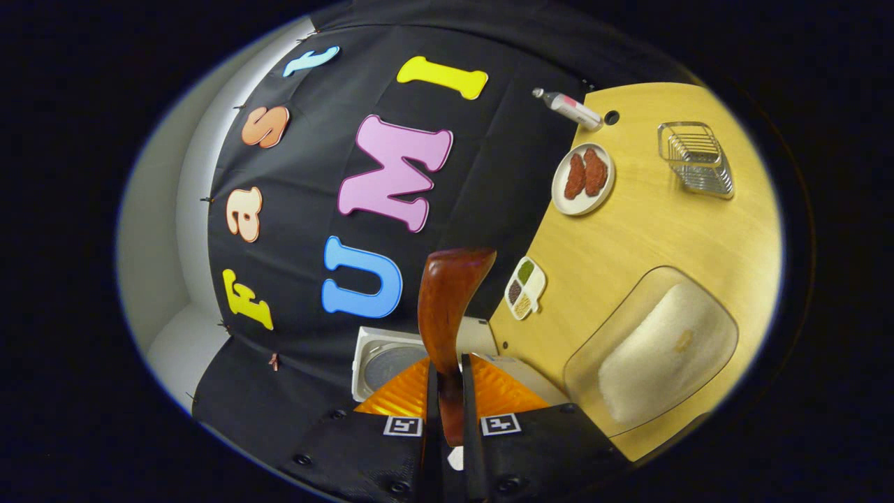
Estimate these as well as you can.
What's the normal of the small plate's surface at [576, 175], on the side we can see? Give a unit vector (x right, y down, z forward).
x=-0.96, y=-0.20, z=-0.17
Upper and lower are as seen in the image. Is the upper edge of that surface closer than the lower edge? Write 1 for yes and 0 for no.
0
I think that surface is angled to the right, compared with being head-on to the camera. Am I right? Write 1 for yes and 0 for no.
0
